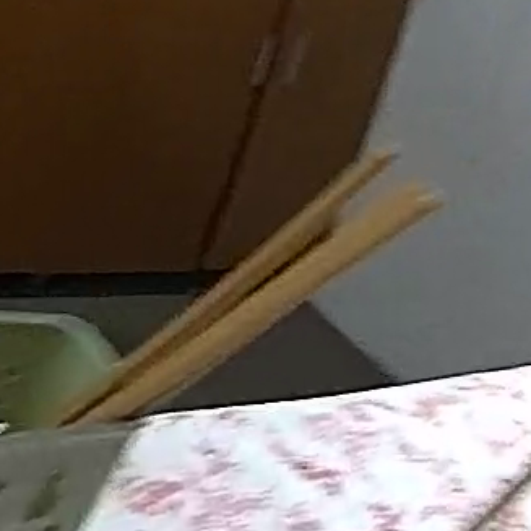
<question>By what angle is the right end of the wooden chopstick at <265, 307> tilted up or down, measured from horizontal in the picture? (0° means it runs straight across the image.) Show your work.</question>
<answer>Ends: right <430, 181>; left <91, 425>
Result: Up by 36 degrees</answer>
